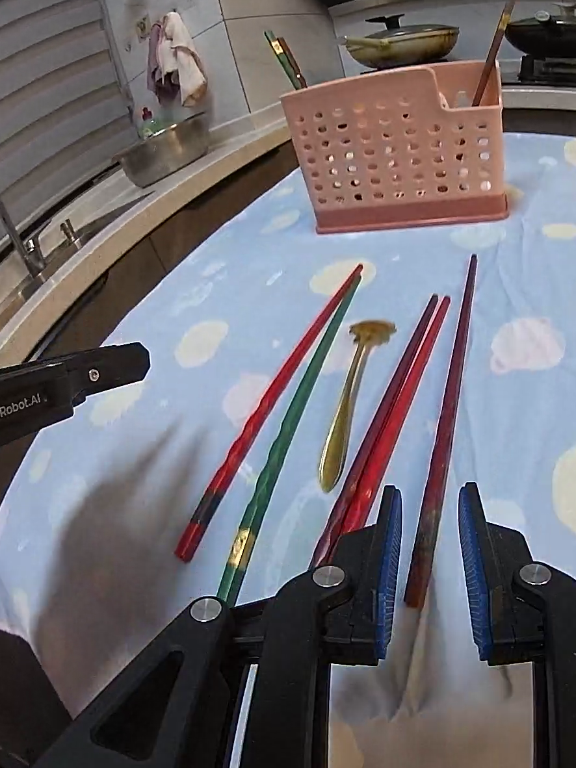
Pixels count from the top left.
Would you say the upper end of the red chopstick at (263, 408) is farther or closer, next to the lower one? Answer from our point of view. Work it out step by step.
Ends: upper (361, 264); lower (181, 560)
Axis, lower to upper (right, down, forward): x=0.47, y=-0.73, z=0.50
Result: farther
